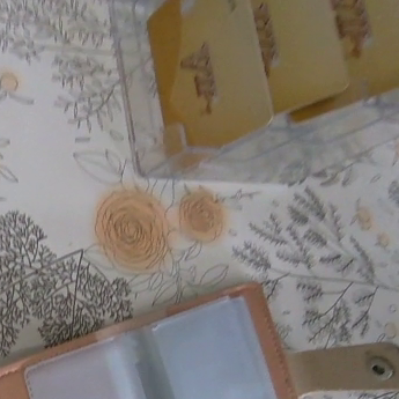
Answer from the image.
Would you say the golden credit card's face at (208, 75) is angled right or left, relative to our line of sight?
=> left
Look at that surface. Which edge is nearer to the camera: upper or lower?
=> the lower edge
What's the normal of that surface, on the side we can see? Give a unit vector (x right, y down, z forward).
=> [-0.64, -0.09, -0.76]
